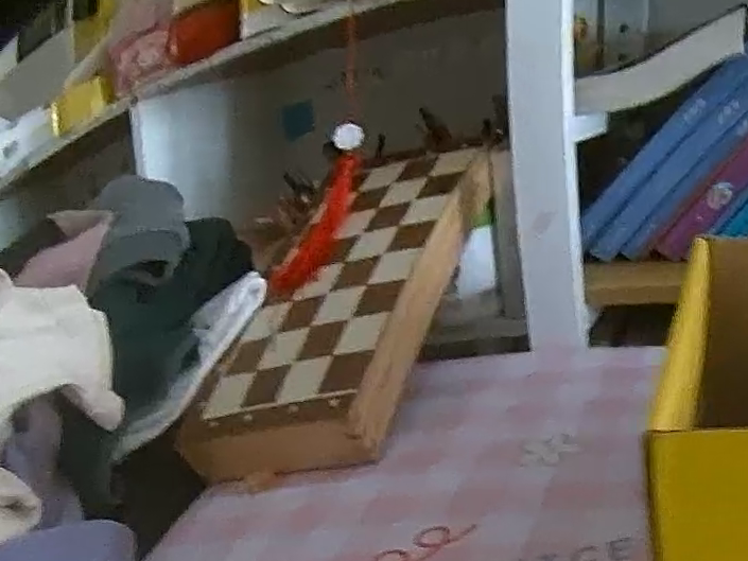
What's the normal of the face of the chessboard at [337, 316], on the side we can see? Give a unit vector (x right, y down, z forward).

x=-0.39, y=-0.74, z=-0.55

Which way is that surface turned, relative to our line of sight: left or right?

left

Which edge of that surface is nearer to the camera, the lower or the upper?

the lower edge

